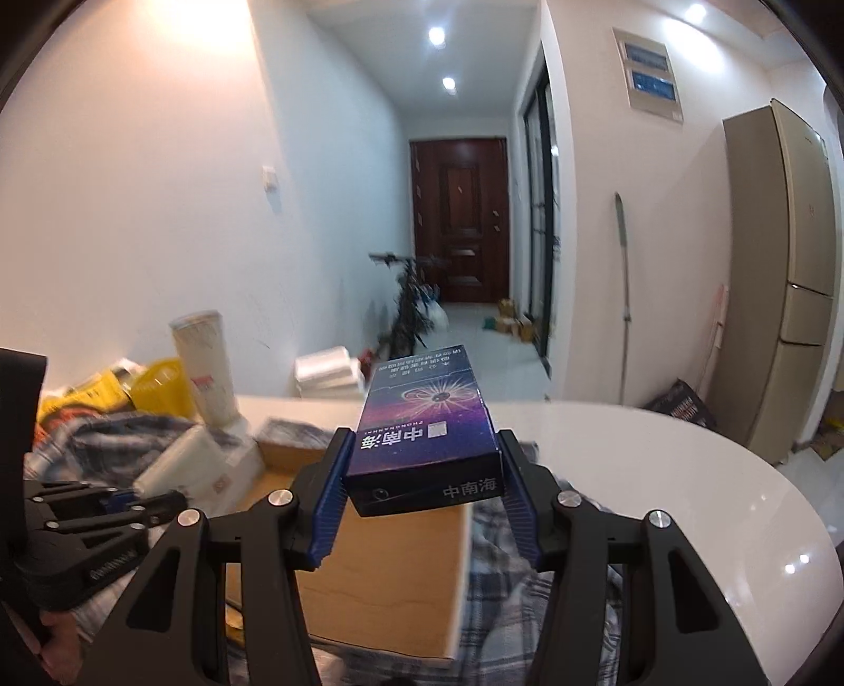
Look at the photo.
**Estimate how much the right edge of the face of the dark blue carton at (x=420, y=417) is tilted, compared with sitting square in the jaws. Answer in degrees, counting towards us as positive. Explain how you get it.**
Normal (right, down, forward): x=-0.20, y=-0.91, z=-0.36
Line between the fingertips: x=1.00, y=0.00, z=0.01
Result: 12

